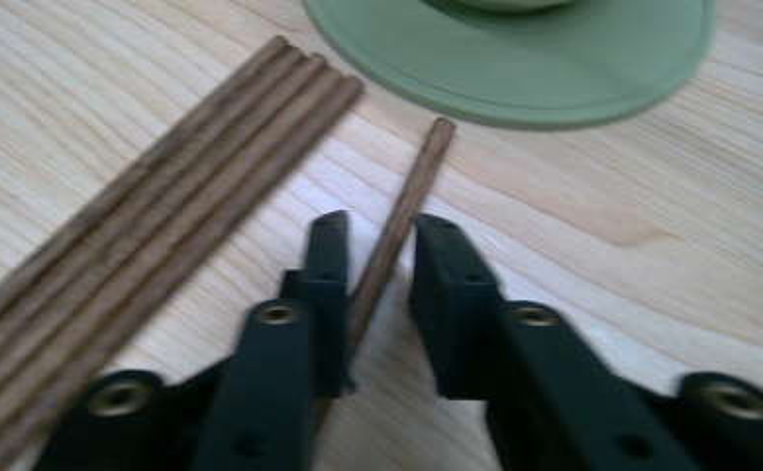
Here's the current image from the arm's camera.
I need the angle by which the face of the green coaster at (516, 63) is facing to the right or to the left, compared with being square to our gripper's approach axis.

2° to the right

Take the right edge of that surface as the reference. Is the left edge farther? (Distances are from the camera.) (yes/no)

no

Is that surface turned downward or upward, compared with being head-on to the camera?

upward

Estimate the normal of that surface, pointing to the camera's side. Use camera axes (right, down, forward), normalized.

x=0.11, y=-0.40, z=-0.91

